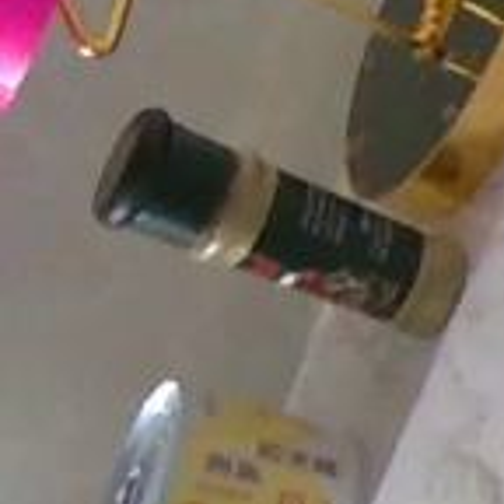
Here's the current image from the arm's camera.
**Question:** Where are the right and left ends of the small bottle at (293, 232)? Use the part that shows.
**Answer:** (458, 295) and (106, 161)

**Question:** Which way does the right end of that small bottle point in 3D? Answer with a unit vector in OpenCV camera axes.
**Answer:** [0.91, 0.35, 0.22]

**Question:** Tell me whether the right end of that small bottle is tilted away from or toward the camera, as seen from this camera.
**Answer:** away from the camera

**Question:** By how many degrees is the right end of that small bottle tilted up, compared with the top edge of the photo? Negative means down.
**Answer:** -21

